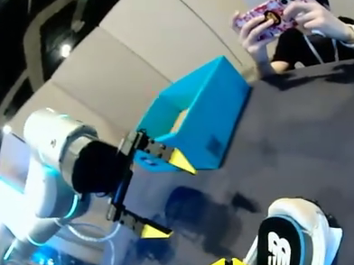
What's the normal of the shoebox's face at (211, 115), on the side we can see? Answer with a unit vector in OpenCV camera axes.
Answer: (0.56, -0.16, -0.82)
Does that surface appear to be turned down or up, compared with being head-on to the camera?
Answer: up
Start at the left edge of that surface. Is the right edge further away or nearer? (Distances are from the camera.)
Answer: further away
